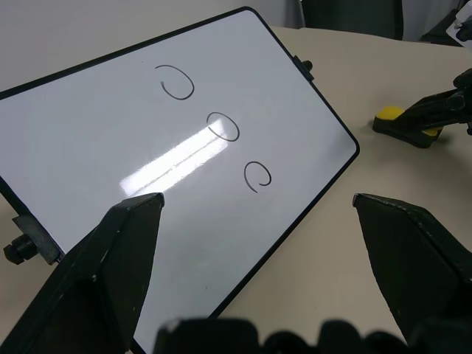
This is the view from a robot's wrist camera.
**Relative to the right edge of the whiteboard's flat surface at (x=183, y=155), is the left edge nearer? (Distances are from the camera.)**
Yes.

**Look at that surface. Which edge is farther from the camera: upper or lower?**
Upper.

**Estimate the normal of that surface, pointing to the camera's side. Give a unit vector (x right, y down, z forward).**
[0.43, -0.32, -0.84]

